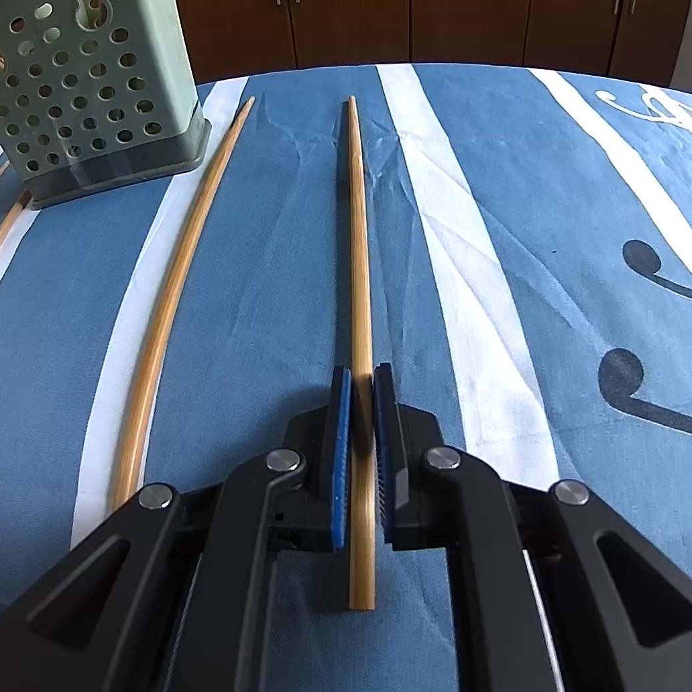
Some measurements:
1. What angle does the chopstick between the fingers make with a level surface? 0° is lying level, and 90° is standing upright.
1 degree.
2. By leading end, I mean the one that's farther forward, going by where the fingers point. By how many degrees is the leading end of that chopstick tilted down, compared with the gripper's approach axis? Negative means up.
-35
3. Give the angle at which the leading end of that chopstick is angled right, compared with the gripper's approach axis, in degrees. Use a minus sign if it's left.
-2
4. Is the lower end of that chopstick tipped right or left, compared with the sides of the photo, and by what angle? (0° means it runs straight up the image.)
1 degree right.
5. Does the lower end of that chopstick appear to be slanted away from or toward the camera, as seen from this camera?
Toward the camera.
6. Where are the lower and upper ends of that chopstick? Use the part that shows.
(367, 610) and (355, 96)
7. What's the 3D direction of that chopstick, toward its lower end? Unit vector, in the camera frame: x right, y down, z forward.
[0.00, 0.86, -0.50]
